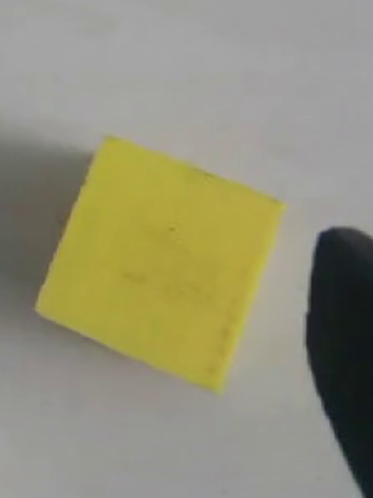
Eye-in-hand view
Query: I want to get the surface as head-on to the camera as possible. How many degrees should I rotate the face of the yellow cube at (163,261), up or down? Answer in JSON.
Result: {"turn": "down", "degrees": 1}
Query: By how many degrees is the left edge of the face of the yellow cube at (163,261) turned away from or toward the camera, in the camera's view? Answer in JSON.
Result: {"direction": "away", "degrees": 4}
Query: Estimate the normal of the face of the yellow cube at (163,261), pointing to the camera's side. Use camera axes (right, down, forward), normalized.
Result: x=-0.04, y=-0.02, z=-1.00
